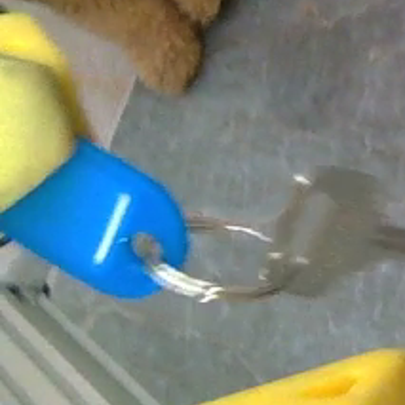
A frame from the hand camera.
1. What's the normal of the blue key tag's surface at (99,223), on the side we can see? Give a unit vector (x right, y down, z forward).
[-0.48, 0.35, -0.80]
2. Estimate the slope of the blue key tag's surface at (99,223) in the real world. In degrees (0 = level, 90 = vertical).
39°
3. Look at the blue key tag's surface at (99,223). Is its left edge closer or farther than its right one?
farther
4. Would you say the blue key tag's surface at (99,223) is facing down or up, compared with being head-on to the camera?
down
